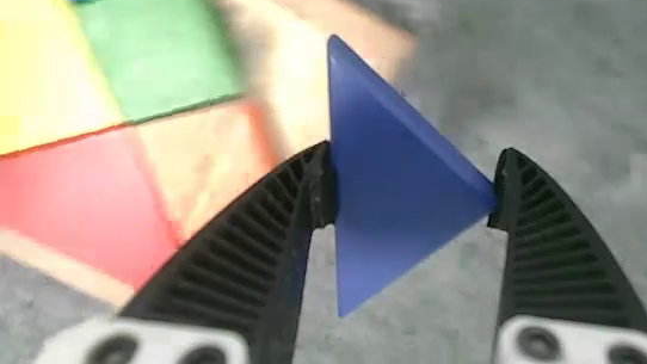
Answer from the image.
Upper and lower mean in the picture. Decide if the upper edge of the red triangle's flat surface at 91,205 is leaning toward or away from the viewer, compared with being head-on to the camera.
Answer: Toward the viewer.
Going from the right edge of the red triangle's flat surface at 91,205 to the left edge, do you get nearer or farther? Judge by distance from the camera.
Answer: Farther.
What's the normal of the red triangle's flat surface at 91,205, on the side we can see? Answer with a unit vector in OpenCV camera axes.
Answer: [-0.14, 0.44, -0.89]
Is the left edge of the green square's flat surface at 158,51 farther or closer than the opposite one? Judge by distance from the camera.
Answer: Farther.
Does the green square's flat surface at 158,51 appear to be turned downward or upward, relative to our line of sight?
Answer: Downward.
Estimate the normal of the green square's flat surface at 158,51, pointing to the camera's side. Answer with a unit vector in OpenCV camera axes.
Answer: [-0.11, 0.44, -0.89]
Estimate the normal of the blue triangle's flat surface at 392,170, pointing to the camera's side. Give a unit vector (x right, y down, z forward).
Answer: [-0.32, 0.60, -0.73]
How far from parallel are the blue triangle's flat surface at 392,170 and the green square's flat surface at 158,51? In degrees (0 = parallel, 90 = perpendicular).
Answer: 18 deg.
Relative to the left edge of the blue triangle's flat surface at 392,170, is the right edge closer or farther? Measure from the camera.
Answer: Closer.
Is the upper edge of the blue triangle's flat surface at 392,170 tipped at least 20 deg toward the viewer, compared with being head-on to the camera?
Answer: Yes.
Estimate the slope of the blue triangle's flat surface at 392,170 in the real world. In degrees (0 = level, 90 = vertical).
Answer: 17 deg.
